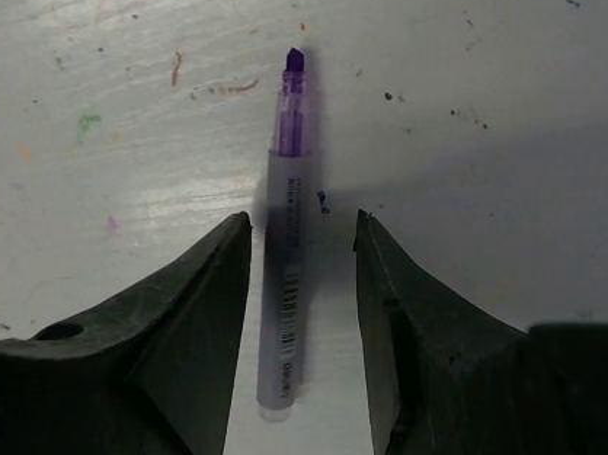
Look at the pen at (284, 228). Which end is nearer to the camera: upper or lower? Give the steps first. Ends: upper (295, 48); lower (273, 420)
Axis, lower to upper (right, down, forward): x=0.06, y=-0.90, z=-0.43
Result: The upper end.
